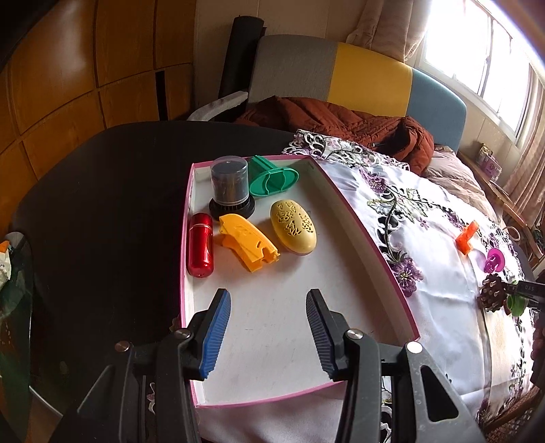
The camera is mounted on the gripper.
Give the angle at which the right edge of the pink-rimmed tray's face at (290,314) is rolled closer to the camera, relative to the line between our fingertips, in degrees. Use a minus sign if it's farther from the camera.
-3
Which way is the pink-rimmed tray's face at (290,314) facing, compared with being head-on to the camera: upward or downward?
up
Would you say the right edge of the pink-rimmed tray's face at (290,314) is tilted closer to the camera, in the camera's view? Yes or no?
no
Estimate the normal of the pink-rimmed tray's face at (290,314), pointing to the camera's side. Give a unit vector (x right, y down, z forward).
[0.08, -0.70, -0.71]
